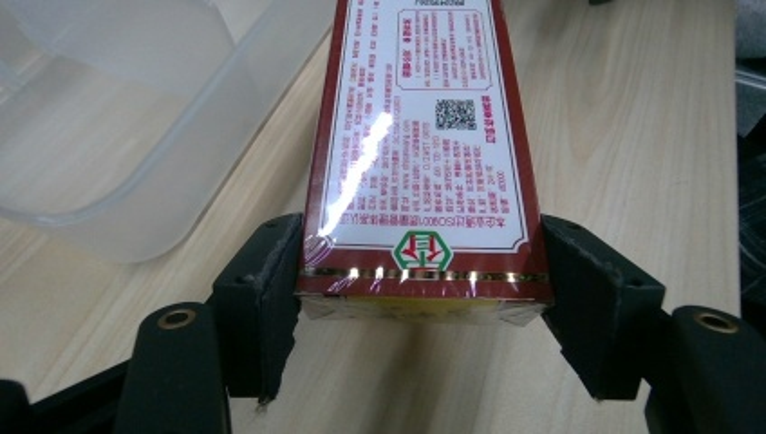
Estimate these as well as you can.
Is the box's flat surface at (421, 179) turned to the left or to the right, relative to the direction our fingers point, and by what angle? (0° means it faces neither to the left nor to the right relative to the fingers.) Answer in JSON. {"direction": "left", "degrees": 1}
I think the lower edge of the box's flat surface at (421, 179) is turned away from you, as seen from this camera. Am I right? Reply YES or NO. NO
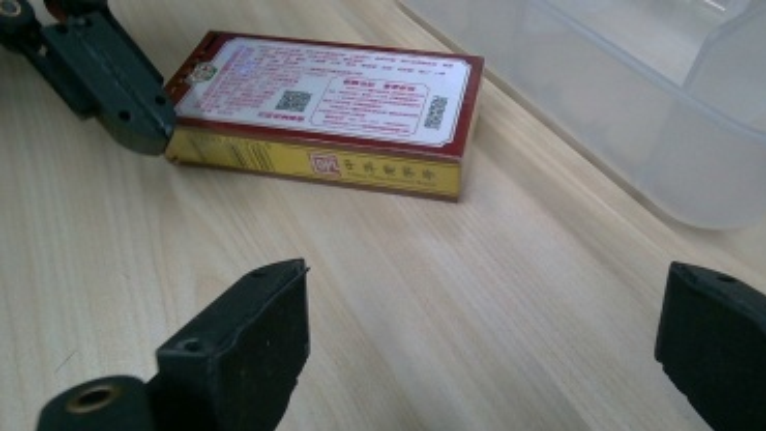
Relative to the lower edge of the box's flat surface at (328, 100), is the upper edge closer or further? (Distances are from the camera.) further
